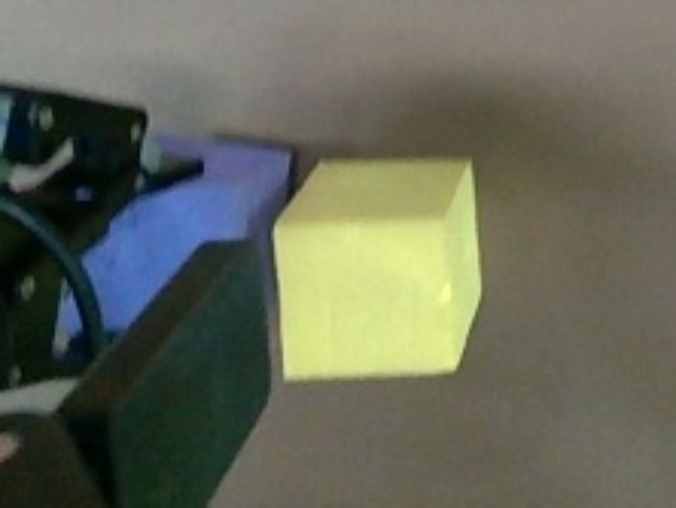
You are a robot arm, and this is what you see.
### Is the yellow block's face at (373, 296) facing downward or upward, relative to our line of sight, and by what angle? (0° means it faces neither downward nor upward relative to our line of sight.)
down by 23°

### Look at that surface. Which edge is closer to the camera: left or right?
right

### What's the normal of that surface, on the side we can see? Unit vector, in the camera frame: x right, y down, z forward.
(-0.23, 0.35, -0.91)

